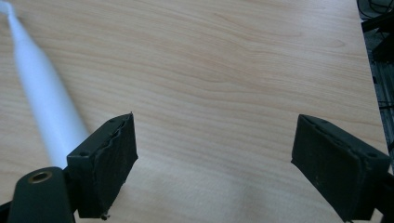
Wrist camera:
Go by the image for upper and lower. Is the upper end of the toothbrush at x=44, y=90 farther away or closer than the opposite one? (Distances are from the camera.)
farther away
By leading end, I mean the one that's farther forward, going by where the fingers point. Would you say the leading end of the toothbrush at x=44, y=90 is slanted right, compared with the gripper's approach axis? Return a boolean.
false
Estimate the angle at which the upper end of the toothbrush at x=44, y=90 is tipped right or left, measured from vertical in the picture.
24 degrees left
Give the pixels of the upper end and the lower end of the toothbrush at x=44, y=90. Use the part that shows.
x=3, y=0 and x=76, y=162
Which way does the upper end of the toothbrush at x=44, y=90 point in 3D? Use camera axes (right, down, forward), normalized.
(-0.60, -0.68, 0.42)
